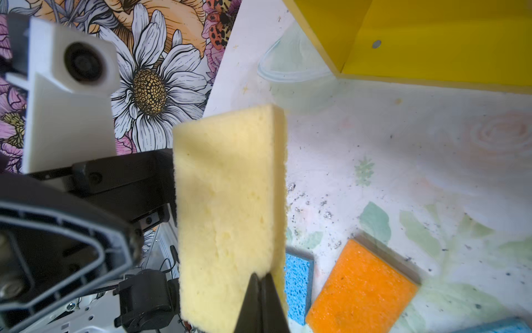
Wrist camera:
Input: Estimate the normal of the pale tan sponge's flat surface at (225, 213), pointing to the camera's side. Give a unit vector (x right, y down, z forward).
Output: x=-0.45, y=-0.02, z=-0.89
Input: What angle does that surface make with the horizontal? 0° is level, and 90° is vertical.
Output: 18°
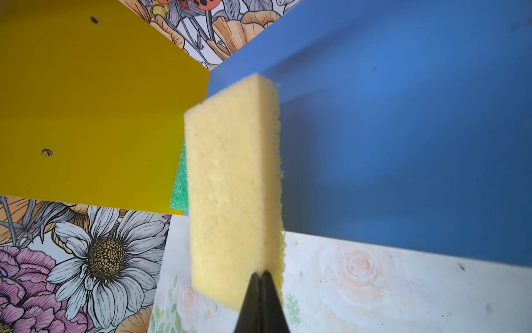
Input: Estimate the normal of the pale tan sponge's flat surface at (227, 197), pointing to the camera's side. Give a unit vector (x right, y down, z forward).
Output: x=-0.57, y=-0.07, z=-0.82
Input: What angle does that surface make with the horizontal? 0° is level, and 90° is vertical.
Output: 13°
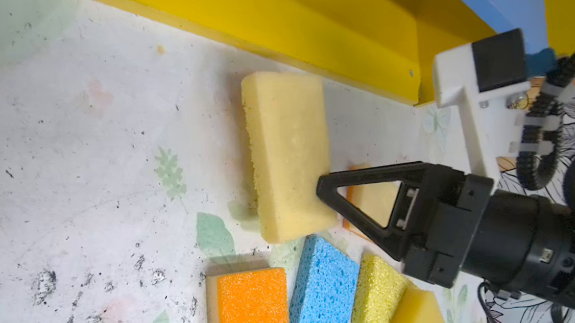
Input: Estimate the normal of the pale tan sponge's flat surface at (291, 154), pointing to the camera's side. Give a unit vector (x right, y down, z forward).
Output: x=0.71, y=-0.15, z=-0.69
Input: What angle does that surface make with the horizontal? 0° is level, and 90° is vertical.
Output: 3°
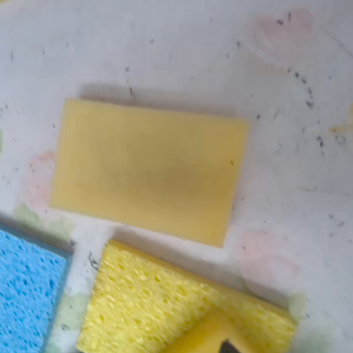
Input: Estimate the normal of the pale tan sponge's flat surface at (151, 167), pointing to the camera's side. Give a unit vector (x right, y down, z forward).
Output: x=-0.03, y=-0.03, z=-1.00
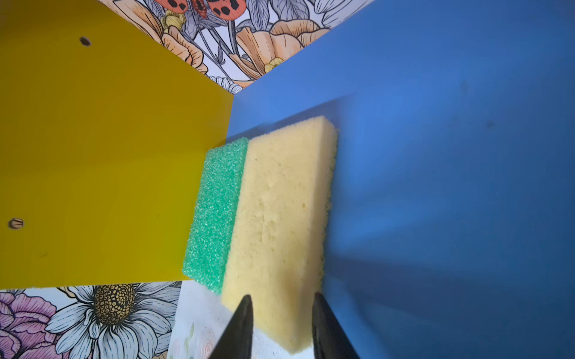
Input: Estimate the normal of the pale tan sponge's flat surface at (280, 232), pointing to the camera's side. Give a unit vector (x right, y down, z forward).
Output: x=-0.67, y=-0.26, z=-0.70
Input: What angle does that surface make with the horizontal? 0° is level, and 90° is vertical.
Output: 1°
